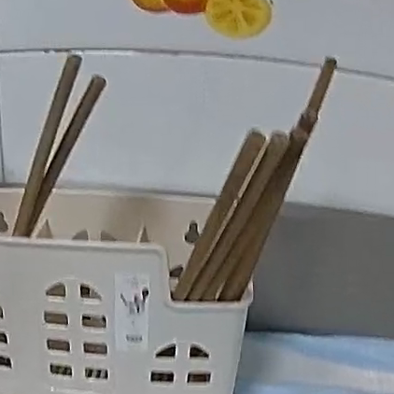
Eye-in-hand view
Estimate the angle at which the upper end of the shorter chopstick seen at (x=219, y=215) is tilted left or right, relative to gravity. 15 degrees right
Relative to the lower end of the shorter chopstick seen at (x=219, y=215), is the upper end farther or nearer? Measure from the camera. nearer
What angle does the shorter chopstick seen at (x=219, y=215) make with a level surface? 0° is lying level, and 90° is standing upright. 63 degrees
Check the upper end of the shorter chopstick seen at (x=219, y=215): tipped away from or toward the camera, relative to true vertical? toward the camera
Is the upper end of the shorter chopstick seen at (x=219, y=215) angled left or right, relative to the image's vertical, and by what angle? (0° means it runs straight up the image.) 26 degrees right
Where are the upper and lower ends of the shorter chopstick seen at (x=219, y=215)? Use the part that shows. (x=260, y=130) and (x=177, y=301)
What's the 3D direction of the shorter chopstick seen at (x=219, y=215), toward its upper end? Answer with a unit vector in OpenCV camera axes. (0.28, -0.66, -0.70)
